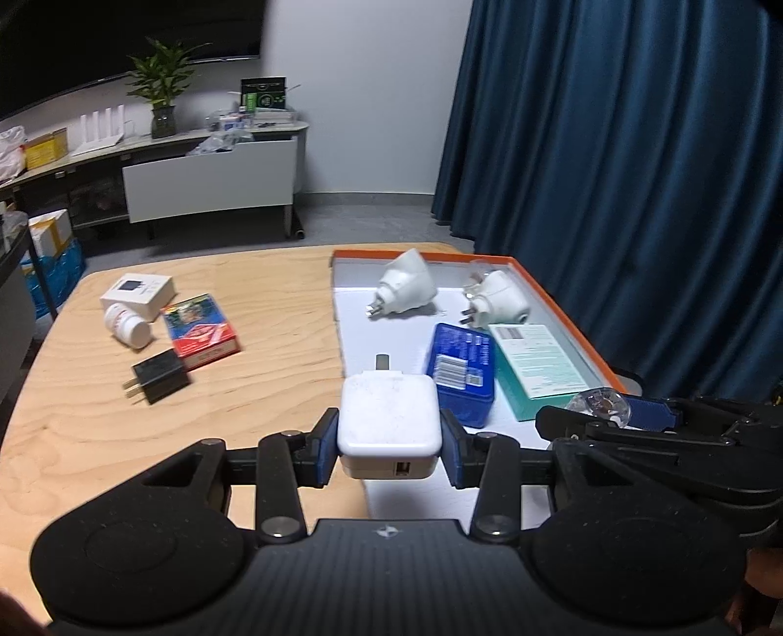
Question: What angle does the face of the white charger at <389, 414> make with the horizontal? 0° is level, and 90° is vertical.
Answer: 10°

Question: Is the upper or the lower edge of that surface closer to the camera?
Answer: lower

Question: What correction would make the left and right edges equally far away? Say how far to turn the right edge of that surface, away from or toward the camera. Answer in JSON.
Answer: {"turn": "none", "degrees": 0}

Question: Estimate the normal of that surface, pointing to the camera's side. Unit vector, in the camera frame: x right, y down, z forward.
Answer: [0.01, -0.74, -0.67]

